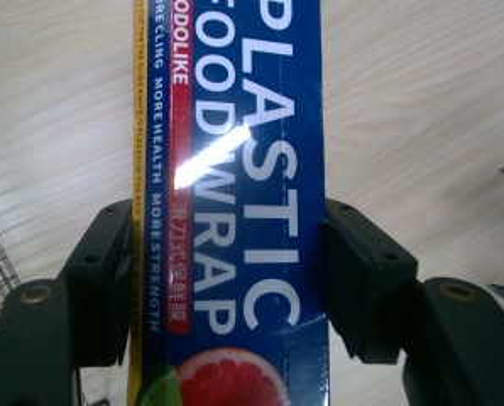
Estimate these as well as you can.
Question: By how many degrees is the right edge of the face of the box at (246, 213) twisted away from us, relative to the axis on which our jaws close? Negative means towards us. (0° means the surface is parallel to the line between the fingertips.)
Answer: 13

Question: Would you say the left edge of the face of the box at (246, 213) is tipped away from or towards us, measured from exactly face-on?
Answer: Towards us

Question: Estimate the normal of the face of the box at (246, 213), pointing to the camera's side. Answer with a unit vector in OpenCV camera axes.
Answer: (0.38, -0.11, -0.92)

